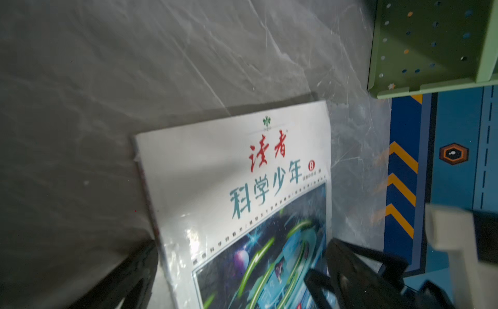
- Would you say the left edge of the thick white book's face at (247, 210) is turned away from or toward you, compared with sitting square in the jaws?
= Toward.
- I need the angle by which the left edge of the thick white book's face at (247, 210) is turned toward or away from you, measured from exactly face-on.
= Toward by 42°.
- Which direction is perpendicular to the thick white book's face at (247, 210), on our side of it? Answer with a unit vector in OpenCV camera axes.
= x=0.64, y=0.07, z=-0.76
